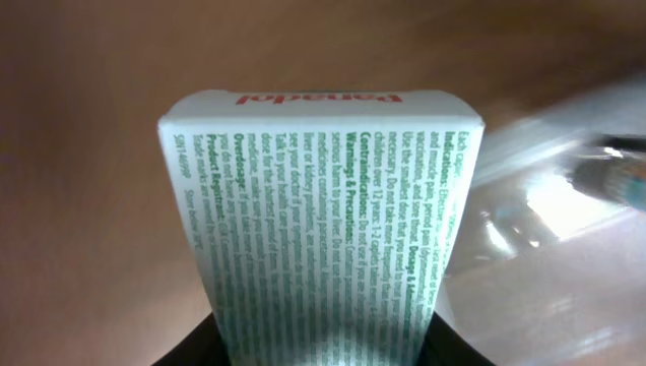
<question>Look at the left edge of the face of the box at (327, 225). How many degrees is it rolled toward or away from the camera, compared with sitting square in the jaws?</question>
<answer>0 deg</answer>
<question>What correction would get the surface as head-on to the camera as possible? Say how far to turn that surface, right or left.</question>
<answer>0 deg</answer>
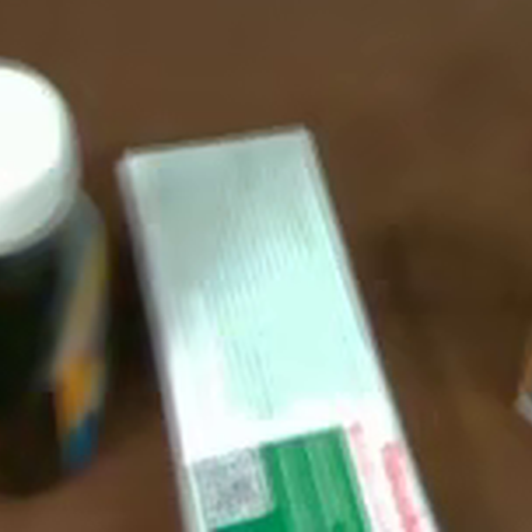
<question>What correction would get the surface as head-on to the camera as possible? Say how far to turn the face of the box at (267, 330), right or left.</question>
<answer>Turn it left by 3 deg</answer>
